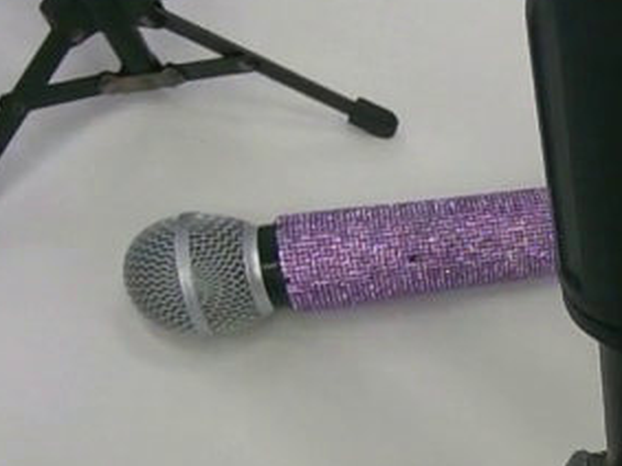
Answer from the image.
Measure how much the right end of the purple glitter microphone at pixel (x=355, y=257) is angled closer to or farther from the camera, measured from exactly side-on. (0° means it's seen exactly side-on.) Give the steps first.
Ends: right (x=553, y=228); left (x=126, y=291)
Axis, left to right (right, down, forward): (0.98, -0.17, -0.05)
Result: closer by 1 deg
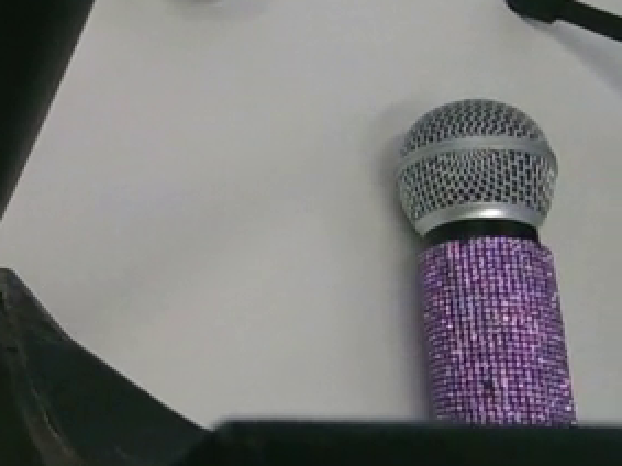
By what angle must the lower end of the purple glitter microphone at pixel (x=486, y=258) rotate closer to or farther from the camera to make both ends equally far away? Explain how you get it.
Ends: lower (x=506, y=424); upper (x=467, y=100)
Axis, upper to lower (right, down, forward): (0.04, 0.96, -0.29)
Result: turn it farther from the camera by 15 deg
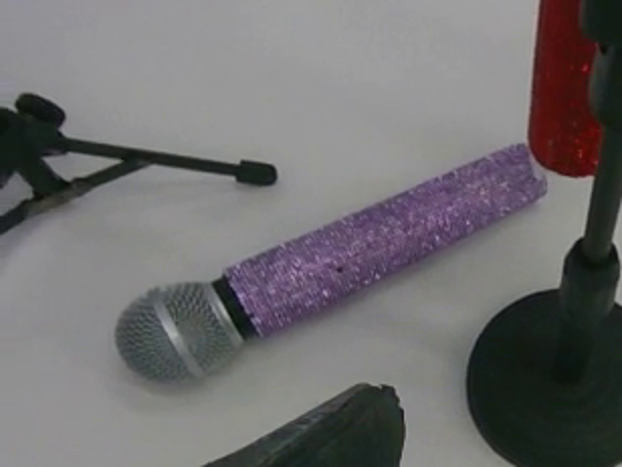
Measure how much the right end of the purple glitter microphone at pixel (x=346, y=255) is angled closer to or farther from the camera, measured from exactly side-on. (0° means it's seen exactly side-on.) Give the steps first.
Ends: right (x=537, y=162); left (x=125, y=361)
Axis, left to right (right, down, forward): (0.88, -0.45, 0.15)
Result: farther by 11 deg
